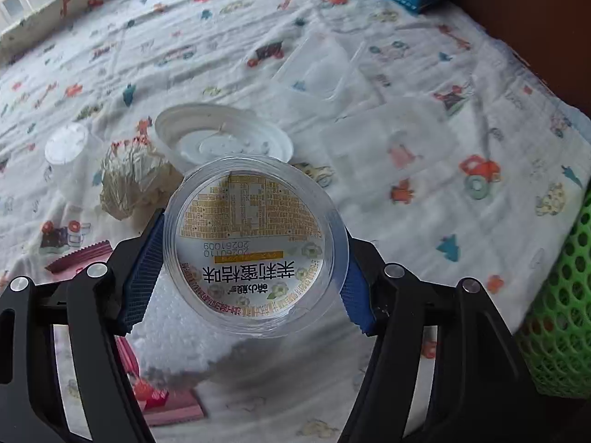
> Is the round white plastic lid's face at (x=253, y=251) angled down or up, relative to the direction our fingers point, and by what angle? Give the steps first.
Normal (right, down, forward): [0.06, -0.08, -0.99]
Fingers: [-0.16, -0.52, 0.84]
Result: 36 degrees up.
